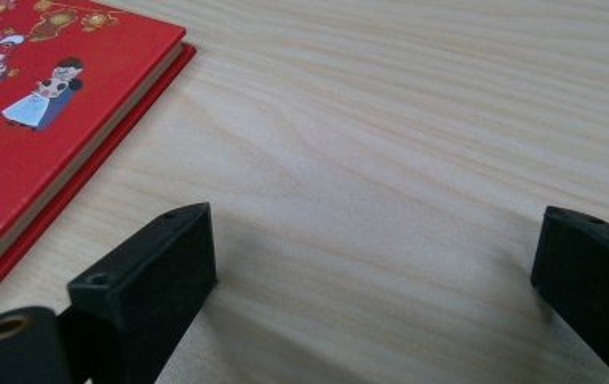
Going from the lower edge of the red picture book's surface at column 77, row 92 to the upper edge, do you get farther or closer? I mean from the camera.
Farther
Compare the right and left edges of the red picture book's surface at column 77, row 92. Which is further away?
The left edge
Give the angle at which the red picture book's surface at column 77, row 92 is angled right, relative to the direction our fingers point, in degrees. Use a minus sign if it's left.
0
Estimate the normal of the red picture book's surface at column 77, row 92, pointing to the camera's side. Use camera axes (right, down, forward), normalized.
[-0.07, -0.46, -0.88]
